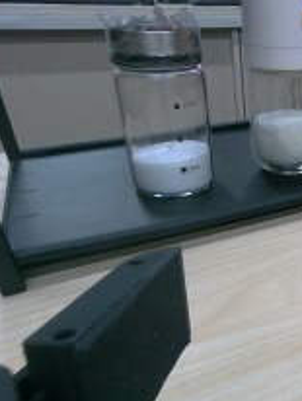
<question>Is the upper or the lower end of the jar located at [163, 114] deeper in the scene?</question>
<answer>The lower end</answer>
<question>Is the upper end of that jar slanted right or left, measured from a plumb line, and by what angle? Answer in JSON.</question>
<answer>{"direction": "none", "degrees": 0}</answer>
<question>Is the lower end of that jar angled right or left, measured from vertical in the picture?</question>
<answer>Right</answer>
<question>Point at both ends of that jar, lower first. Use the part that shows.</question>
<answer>[176, 196] and [149, 22]</answer>
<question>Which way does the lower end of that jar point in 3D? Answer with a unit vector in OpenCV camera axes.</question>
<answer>(0.15, 0.92, 0.36)</answer>
